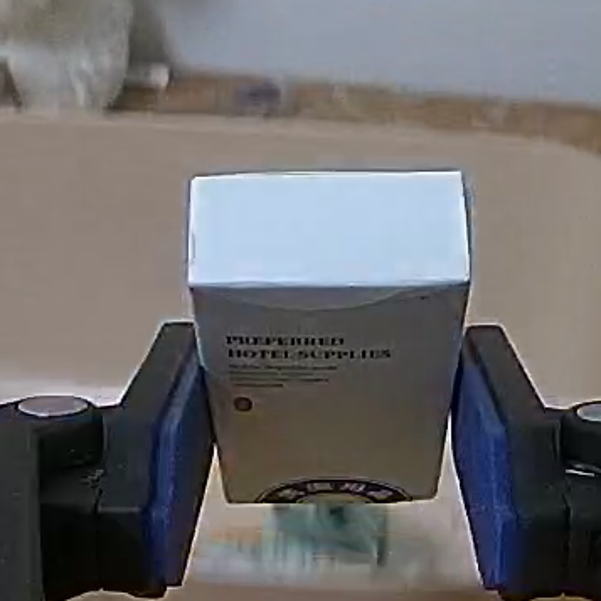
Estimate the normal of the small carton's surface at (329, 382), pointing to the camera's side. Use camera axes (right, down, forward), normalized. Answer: x=-0.02, y=0.76, z=-0.65
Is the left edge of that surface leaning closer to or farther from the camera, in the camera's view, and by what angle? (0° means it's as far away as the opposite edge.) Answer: 0°.
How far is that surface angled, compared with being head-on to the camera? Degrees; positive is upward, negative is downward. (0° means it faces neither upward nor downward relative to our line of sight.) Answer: -53
